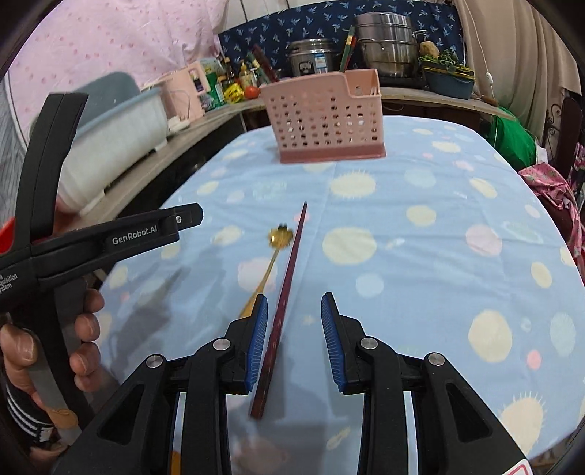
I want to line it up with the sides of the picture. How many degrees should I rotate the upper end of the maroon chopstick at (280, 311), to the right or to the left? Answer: turn it to the left by 13 degrees
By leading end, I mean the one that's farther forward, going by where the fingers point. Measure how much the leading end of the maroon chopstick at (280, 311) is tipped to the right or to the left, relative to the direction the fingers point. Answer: to the right by 11 degrees
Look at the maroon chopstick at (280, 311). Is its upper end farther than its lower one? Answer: yes
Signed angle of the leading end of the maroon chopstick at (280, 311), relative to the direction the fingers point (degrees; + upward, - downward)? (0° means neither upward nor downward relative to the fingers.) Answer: 32
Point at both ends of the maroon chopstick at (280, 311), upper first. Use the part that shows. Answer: (305, 202) and (255, 419)
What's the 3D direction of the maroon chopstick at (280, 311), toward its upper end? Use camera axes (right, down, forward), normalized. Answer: (0.17, -0.69, 0.70)
